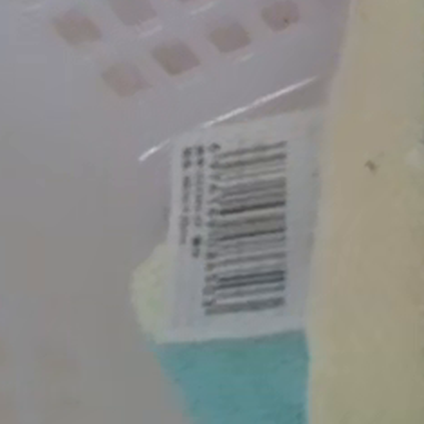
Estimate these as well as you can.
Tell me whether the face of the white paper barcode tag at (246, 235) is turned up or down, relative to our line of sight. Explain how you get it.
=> Normal (right, down, forward): [-0.53, -0.25, -0.81]
Result: Up
